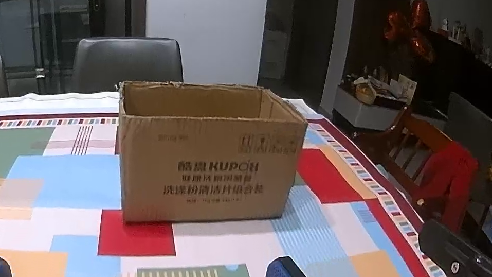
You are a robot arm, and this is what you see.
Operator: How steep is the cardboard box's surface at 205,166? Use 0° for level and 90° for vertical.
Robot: 88 degrees
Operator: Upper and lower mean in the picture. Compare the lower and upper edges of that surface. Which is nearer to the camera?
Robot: upper
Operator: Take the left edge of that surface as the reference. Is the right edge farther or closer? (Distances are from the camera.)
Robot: farther
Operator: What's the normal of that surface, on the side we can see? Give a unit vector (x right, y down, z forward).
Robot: [0.31, 0.44, -0.84]
